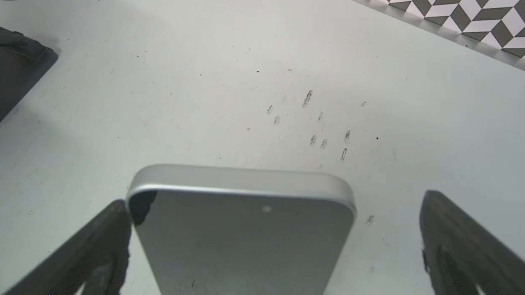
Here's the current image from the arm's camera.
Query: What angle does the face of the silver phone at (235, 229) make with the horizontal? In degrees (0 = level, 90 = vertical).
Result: 70°
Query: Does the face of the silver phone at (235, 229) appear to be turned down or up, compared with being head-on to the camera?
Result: Down
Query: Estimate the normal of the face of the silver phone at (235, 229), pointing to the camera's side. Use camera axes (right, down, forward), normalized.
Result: x=-0.02, y=0.78, z=-0.63
